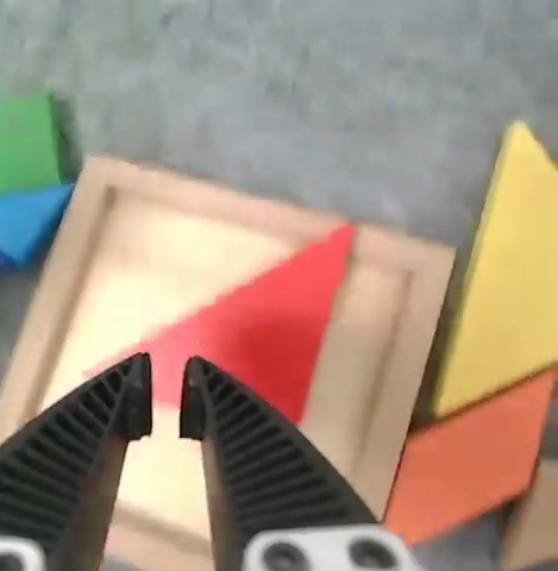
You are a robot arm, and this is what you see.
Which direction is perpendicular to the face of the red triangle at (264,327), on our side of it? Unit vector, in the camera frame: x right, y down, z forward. x=0.02, y=-0.09, z=-1.00
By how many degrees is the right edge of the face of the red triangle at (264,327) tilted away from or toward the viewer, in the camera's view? 0°
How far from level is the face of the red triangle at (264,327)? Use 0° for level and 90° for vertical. 4°
